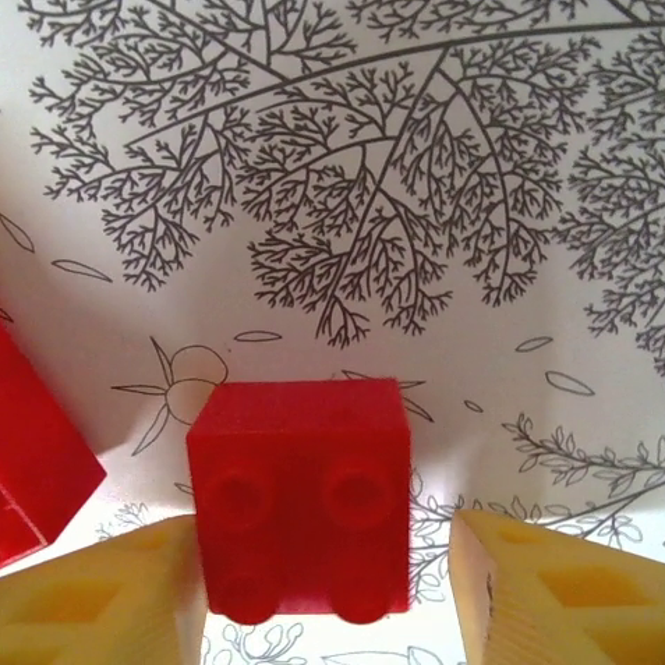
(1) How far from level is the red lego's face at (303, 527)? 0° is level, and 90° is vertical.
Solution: 2°.
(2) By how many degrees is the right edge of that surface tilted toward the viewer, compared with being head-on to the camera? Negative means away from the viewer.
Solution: 5
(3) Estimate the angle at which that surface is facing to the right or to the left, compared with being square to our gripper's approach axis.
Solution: 3° to the left.
